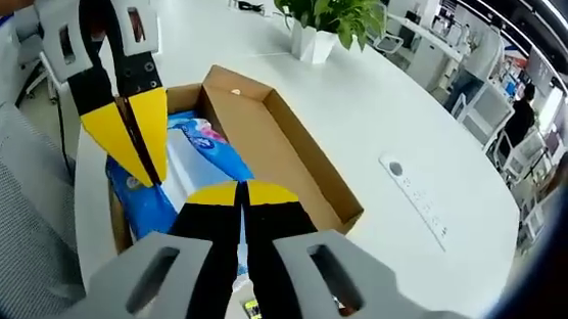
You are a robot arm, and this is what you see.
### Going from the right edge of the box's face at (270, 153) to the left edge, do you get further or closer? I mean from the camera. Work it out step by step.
Normal (right, down, forward): [0.64, -0.62, -0.46]
Result: Closer.

